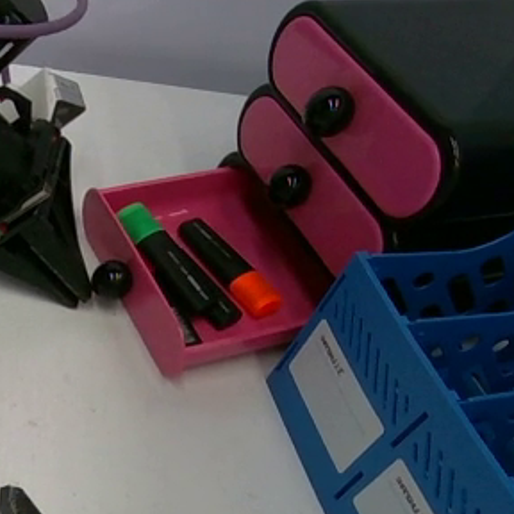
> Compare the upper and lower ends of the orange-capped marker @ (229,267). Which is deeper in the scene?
upper
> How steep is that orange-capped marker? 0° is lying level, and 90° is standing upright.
2°
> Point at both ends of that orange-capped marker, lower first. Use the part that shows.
(273,312) and (184,222)
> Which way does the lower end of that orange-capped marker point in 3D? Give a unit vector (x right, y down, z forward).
x=0.65, y=0.67, z=-0.36
